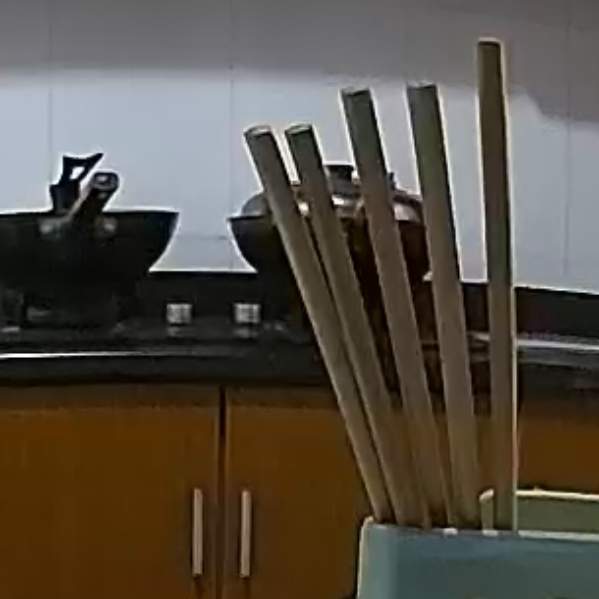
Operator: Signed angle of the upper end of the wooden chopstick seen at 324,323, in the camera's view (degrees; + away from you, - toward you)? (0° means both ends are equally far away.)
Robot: -25
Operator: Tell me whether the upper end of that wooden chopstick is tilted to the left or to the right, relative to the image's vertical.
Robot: To the left
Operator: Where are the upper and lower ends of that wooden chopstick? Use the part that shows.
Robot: 256,126 and 387,523
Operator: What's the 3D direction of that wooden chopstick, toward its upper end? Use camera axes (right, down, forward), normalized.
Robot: [-0.29, -0.88, -0.39]
